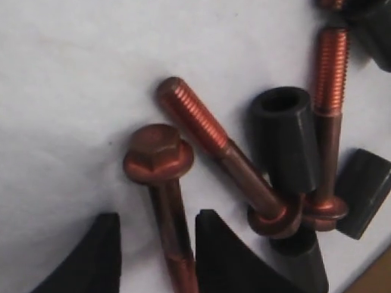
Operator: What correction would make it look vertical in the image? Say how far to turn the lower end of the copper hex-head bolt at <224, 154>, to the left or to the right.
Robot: turn it left by 39 deg
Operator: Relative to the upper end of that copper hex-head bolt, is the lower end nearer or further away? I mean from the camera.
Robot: further away
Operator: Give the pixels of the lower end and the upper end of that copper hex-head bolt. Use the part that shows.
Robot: <291, 235> and <165, 80>
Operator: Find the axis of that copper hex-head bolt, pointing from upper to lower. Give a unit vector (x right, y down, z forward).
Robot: [0.52, 0.62, 0.59]
